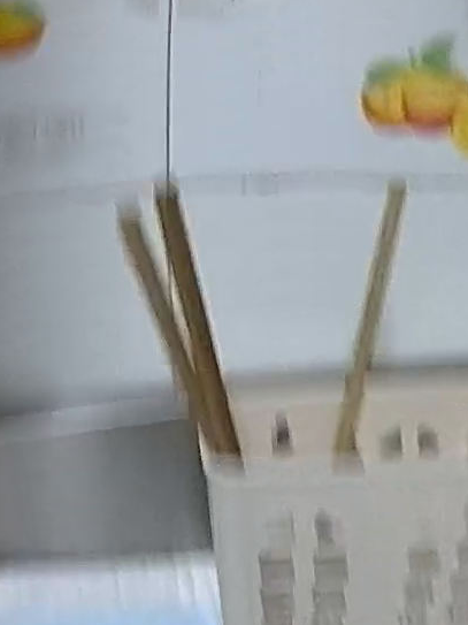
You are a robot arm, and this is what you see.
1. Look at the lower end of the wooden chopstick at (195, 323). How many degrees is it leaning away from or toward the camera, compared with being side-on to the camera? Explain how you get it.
Ends: lower (232, 461); upper (163, 184)
Axis, upper to lower (right, down, forward): [0.19, 0.86, 0.47]
Result: Away by 29°.
